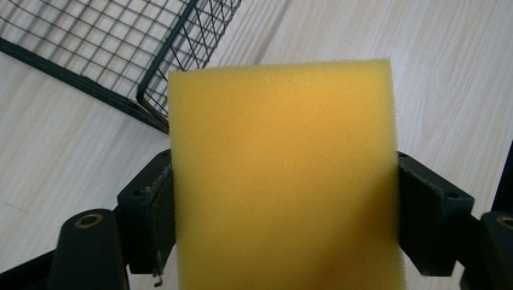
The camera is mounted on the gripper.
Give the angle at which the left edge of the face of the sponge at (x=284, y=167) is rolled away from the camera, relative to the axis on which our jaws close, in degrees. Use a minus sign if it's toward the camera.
-1

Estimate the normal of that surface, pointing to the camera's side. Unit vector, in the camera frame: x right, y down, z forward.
[0.01, 0.02, -1.00]

